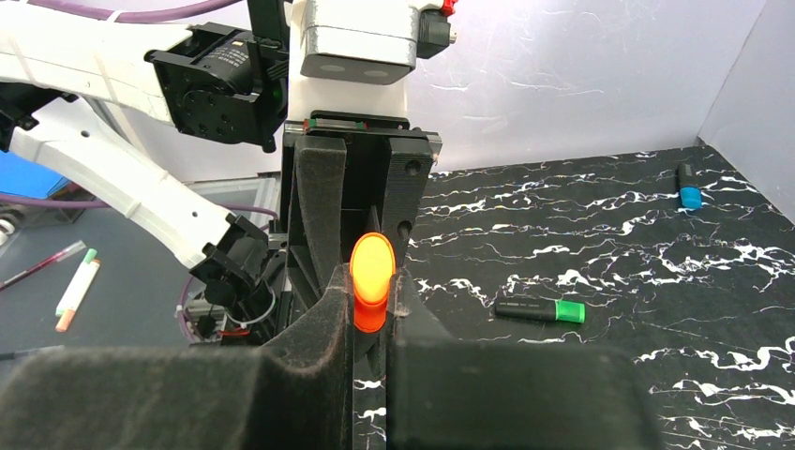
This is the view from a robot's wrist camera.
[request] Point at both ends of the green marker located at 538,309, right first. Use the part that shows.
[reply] 584,314 and 495,305
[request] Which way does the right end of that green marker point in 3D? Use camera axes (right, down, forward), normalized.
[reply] (0.92, 0.02, -0.38)
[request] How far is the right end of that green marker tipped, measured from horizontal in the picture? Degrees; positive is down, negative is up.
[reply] 5
